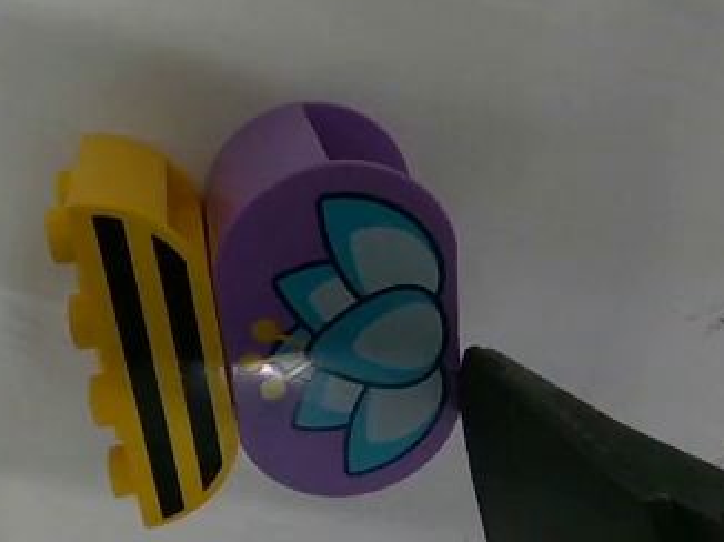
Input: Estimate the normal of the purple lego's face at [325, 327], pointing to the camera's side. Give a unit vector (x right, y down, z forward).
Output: [0.20, 0.42, -0.89]
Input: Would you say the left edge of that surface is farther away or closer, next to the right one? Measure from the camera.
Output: Closer
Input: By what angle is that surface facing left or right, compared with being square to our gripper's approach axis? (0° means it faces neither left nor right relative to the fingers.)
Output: Right by 6°
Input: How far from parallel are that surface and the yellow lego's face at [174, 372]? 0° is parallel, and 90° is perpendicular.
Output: 2°
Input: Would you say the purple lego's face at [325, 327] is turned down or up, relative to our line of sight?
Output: Down
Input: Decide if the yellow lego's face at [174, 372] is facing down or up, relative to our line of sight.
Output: Down
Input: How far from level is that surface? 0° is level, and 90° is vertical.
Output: 2°
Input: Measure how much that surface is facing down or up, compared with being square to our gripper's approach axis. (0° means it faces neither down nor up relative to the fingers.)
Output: Up by 25°
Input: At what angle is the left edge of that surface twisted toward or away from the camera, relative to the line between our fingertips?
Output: Toward by 3°
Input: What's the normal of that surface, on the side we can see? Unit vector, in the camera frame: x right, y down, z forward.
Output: [0.17, 0.43, -0.88]
